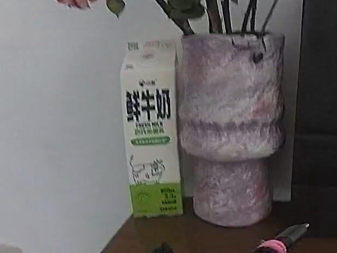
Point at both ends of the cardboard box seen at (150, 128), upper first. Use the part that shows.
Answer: (148, 40) and (158, 216)
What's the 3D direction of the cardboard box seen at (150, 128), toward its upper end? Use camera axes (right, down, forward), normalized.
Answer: x=-0.06, y=-0.97, z=-0.22
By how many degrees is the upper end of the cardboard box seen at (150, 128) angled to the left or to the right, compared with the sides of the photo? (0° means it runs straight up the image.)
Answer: 3° to the left
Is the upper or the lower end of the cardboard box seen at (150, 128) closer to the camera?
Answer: the upper end
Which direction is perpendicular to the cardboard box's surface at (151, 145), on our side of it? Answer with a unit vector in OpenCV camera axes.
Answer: x=-0.11, y=0.23, z=-0.97
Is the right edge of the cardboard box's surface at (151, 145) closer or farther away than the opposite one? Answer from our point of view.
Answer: closer
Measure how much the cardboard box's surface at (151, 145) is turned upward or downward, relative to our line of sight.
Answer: 16° downward
